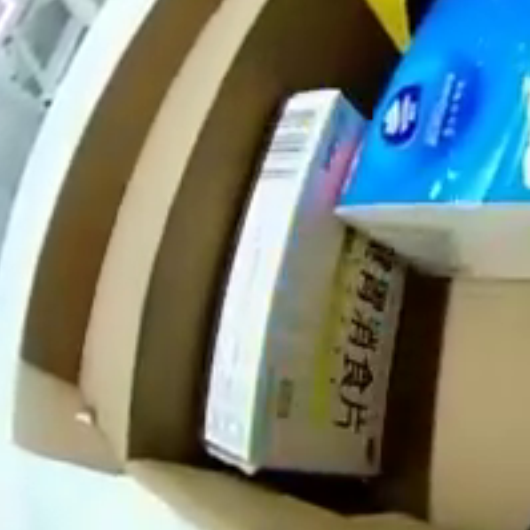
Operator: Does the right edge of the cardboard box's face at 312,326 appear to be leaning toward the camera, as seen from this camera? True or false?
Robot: false
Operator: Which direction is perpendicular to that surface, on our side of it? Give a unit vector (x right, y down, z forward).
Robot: [0.64, 0.06, -0.77]
